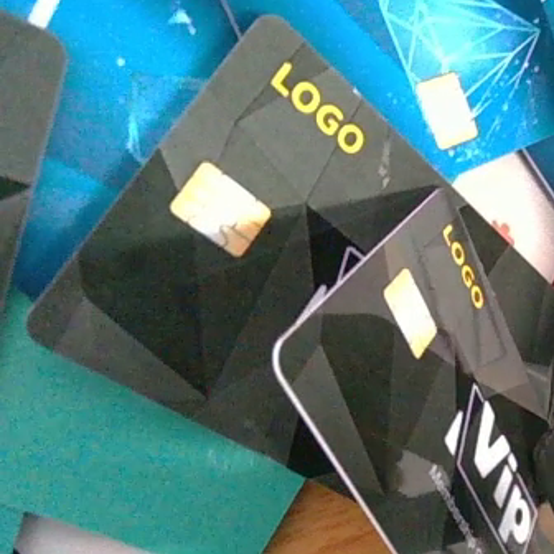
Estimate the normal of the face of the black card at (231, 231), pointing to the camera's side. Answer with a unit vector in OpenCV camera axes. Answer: (0.23, 0.05, -0.97)
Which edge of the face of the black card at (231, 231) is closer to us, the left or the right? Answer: Left
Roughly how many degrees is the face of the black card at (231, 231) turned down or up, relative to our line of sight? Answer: 0°
